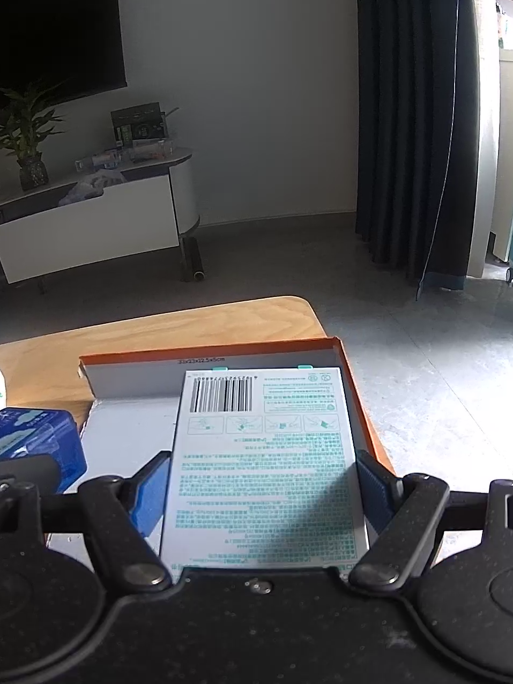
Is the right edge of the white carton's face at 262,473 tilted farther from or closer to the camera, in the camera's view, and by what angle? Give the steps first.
Normal (right, down, forward): x=-0.05, y=-0.76, z=-0.65
Result: 2 degrees closer

